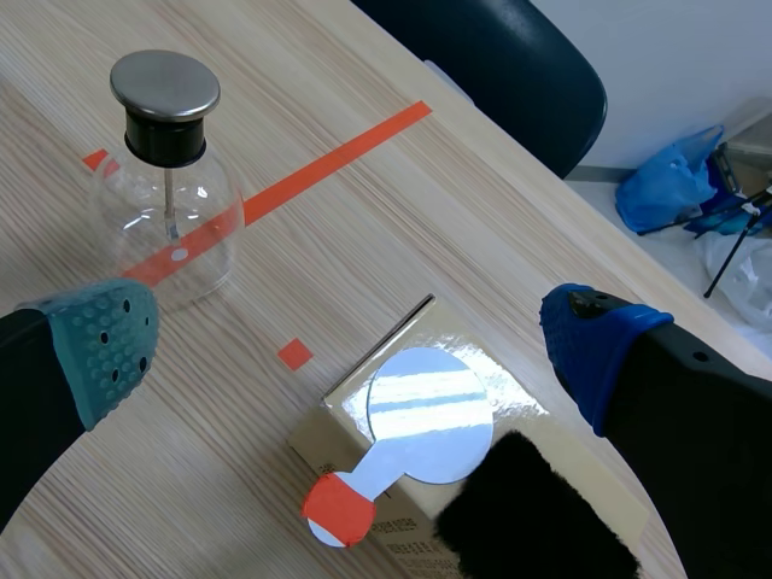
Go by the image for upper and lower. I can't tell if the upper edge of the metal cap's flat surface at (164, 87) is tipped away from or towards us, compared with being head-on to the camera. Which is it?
away from us

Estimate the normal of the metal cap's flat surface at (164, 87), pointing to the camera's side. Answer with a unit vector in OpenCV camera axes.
[0.30, -0.49, -0.82]

